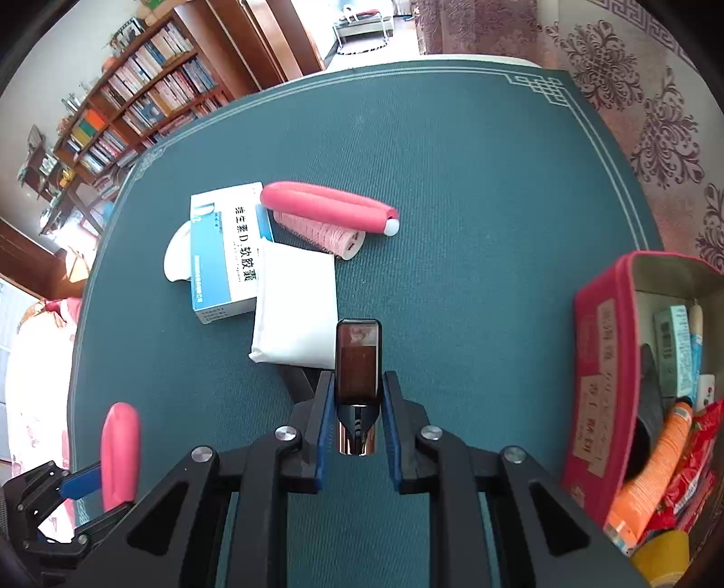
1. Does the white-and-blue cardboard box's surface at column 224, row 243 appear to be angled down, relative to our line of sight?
No
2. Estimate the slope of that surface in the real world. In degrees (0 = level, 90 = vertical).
23°
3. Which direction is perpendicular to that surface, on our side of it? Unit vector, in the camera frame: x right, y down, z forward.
(0.16, -0.43, -0.89)
